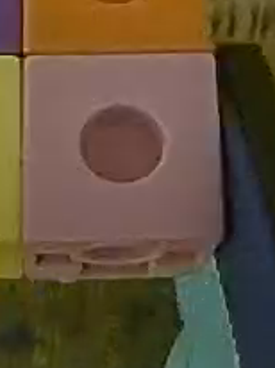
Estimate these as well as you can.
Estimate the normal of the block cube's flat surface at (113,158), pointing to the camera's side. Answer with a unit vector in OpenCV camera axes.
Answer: (0.05, -0.29, -0.96)
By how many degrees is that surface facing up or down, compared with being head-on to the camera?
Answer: 18 degrees up
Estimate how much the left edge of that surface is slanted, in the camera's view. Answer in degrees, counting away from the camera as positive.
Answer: -2
